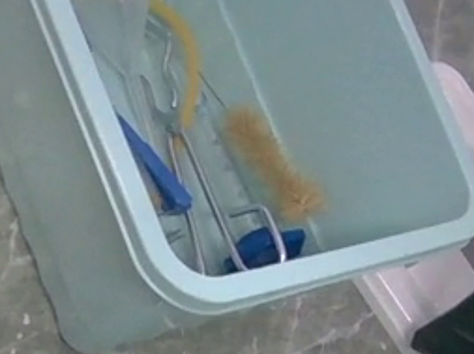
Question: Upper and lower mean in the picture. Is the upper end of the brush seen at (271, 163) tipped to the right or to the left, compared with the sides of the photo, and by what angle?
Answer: 37° left

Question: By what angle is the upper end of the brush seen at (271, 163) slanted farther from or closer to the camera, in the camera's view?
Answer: 29° farther

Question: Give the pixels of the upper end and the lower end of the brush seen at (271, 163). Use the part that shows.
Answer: (229, 107) and (312, 217)

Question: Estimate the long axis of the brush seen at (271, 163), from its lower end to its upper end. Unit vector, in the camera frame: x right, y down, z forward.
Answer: (-0.53, -0.69, 0.50)

